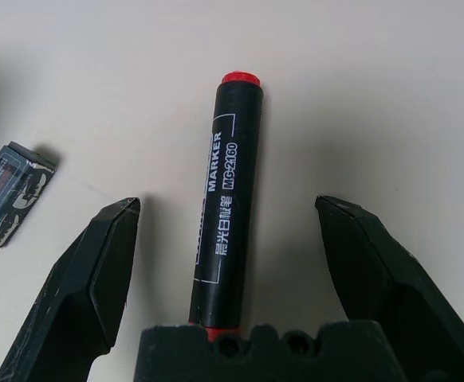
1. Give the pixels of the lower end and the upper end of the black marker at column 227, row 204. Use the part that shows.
column 213, row 340 and column 239, row 71
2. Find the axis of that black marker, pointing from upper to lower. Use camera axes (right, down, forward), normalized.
x=-0.09, y=0.98, z=-0.17
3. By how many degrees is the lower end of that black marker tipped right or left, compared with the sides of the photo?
left by 6 degrees
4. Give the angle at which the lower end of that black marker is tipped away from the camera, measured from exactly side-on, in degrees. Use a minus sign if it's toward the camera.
-9
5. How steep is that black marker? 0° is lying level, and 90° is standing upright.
2 degrees
